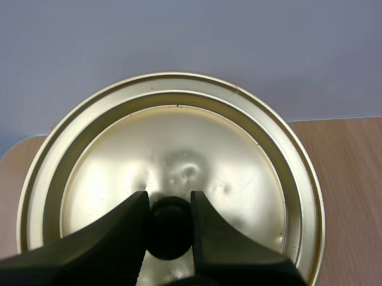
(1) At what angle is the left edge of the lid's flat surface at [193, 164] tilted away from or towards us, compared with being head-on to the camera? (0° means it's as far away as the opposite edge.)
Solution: Away by 2 deg.
